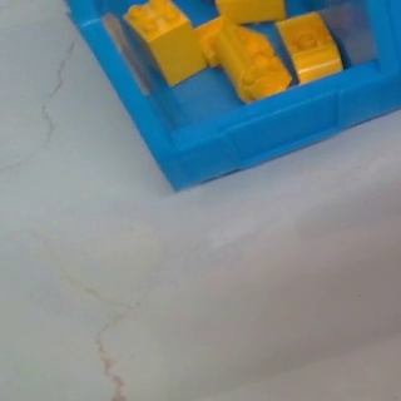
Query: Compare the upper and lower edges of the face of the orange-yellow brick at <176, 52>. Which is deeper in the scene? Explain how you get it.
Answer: Normal (right, down, forward): x=0.43, y=0.61, z=-0.66
Result: lower
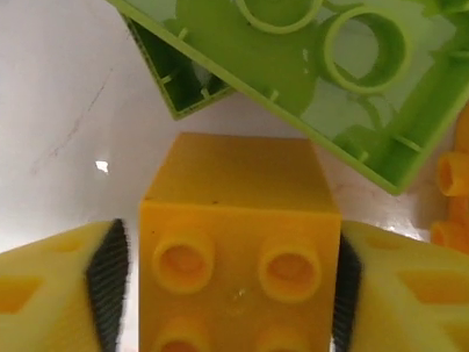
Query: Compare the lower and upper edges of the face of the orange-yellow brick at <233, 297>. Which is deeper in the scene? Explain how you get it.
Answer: Normal (right, down, forward): x=-0.01, y=0.34, z=-0.94
Result: lower
